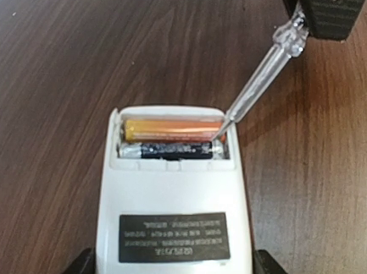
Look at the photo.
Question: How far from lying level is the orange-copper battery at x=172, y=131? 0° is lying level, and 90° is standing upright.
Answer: 20 degrees.

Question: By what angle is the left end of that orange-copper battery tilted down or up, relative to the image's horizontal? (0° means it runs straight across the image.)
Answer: 1 degree up.

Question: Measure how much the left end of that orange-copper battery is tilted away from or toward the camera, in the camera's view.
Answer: 1 degree toward.

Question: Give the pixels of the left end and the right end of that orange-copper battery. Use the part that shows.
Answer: x=124, y=129 and x=221, y=132

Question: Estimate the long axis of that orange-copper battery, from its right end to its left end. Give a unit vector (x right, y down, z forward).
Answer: [-1.00, -0.02, -0.05]

